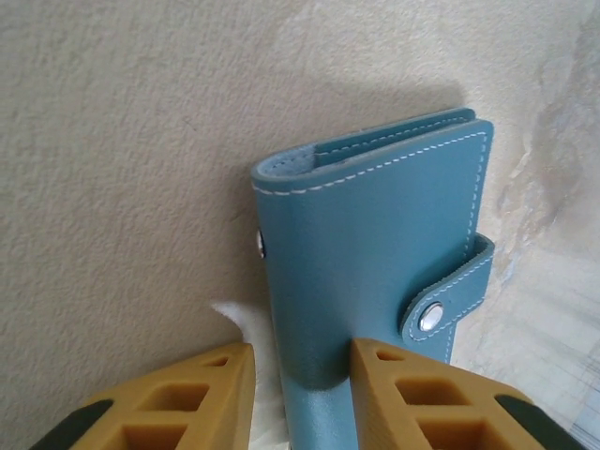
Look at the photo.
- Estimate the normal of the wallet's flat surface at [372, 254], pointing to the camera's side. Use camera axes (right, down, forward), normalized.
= [0.61, 0.32, -0.72]
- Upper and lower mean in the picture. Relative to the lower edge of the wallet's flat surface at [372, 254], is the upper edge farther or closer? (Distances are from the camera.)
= Closer.
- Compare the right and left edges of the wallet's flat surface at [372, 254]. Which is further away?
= Right.
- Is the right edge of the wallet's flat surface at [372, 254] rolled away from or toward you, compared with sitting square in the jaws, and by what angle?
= 38 deg away.
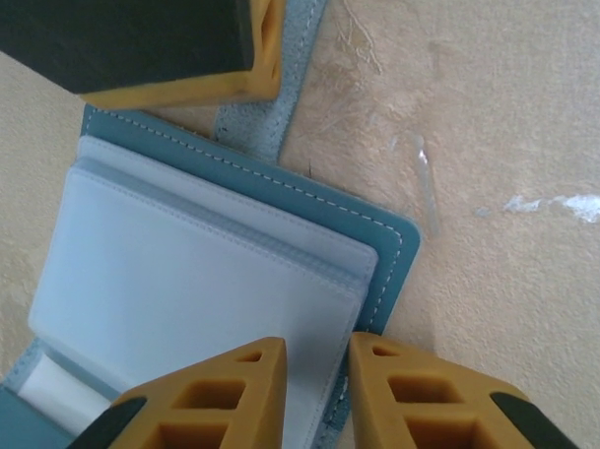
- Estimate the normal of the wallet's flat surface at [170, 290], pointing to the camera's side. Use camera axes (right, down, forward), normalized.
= [-0.33, 0.08, -0.94]
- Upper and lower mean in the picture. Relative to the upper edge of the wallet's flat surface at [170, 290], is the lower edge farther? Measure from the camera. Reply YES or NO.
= YES
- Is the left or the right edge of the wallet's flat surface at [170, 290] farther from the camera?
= Left.
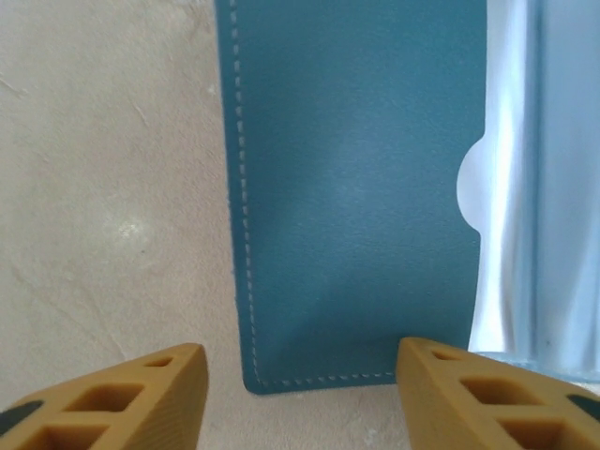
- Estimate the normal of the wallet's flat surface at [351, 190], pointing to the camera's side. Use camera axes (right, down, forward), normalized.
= [-0.05, 0.14, -0.99]
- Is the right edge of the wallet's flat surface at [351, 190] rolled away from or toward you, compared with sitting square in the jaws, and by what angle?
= 3 deg toward.
